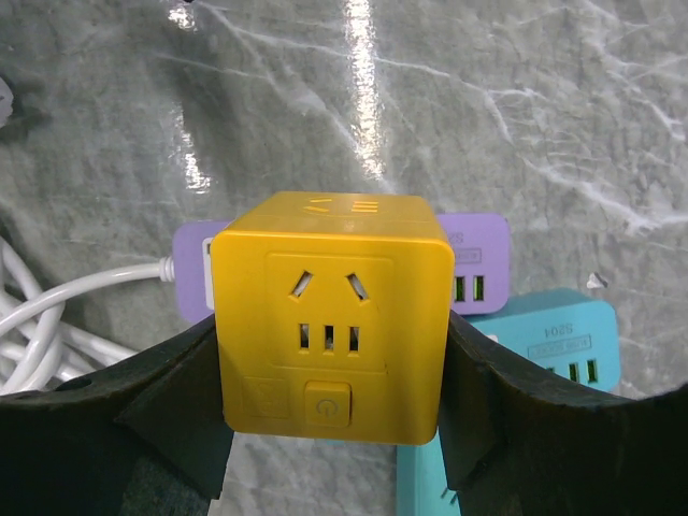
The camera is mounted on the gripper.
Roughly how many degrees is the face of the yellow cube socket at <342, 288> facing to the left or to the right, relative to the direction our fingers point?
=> 3° left
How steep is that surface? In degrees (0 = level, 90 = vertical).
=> 12°
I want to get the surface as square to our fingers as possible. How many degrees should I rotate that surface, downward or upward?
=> turn it 33° down
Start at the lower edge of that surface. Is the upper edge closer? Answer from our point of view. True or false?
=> true
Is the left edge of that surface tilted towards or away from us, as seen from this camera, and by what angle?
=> 5° away
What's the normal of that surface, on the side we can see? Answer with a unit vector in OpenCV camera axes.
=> x=-0.08, y=0.29, z=-0.95
